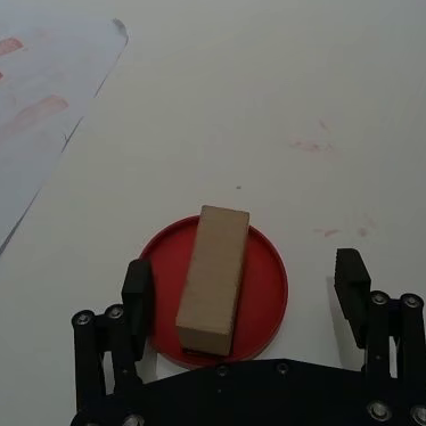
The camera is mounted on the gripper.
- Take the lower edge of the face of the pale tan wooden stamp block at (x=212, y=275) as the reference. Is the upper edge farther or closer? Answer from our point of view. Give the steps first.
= Normal (right, down, forward): [-0.02, -0.53, -0.85]
Result: farther
